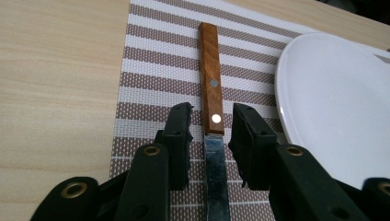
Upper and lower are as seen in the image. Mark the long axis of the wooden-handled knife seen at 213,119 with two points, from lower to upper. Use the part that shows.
218,220 and 208,22
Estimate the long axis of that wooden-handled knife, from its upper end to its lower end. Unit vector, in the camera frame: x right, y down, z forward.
(0.01, 0.92, -0.40)
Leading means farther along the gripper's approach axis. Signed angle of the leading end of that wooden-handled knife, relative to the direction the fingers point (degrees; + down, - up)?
-49
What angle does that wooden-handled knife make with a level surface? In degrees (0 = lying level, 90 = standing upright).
3 degrees
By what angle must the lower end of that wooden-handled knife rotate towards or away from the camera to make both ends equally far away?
turn it 26 degrees away from the camera
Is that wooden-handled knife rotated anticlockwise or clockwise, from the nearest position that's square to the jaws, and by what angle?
1 degree anticlockwise
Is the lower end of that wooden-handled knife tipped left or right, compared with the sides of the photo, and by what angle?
3 degrees right
